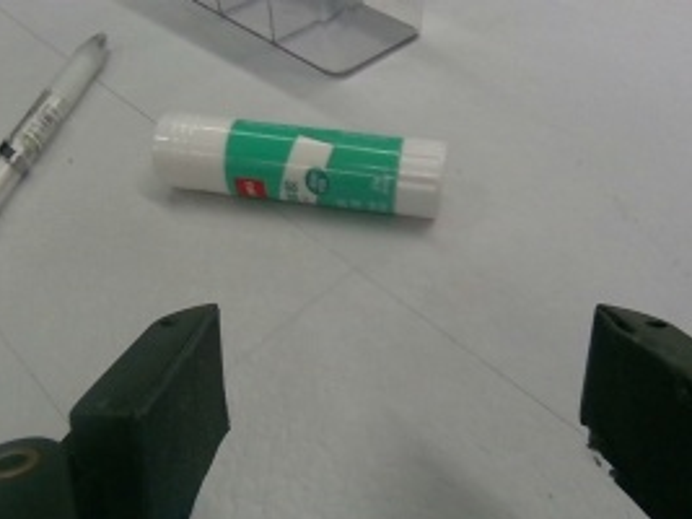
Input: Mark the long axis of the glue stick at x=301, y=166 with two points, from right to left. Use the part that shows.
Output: x=441, y=184 and x=153, y=147
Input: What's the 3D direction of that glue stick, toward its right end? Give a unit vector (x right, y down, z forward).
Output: [0.98, 0.14, -0.12]
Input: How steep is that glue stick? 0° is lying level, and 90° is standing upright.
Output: 1 deg
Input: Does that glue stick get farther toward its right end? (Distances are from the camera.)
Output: No
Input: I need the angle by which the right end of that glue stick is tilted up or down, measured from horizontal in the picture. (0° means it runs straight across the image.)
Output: Down by 7 deg
